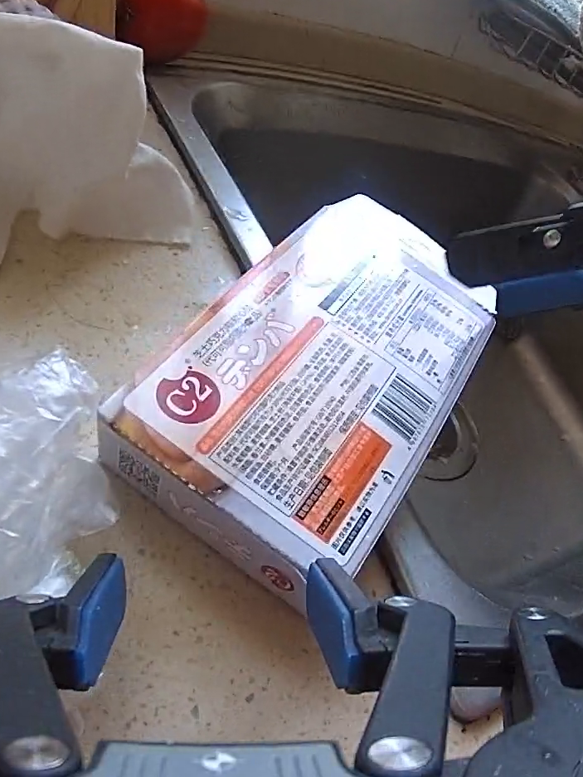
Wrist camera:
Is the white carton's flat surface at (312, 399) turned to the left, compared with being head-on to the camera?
no
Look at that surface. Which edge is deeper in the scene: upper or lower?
upper
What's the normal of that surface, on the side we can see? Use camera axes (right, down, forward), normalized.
(0.26, -0.53, -0.81)
